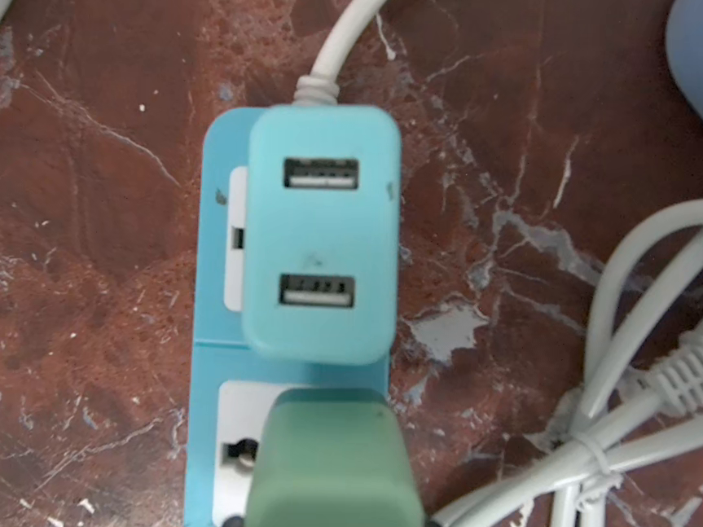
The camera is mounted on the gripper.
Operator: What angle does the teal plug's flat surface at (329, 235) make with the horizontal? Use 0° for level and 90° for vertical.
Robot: 2 deg
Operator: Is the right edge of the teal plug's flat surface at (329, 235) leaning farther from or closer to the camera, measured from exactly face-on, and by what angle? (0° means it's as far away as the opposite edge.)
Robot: closer by 4 deg
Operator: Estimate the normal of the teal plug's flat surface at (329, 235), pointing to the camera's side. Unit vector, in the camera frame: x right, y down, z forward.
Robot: (-0.04, 0.03, -1.00)
